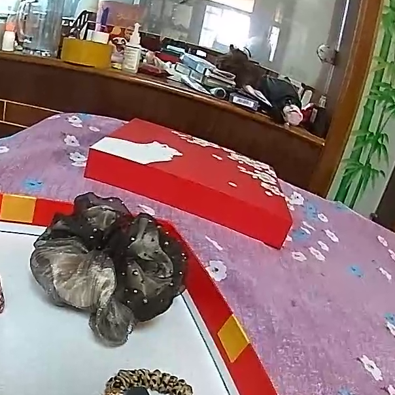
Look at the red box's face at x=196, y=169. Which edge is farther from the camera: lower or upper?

Upper.

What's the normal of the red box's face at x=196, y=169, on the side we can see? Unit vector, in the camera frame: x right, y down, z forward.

(0.32, -0.88, -0.34)

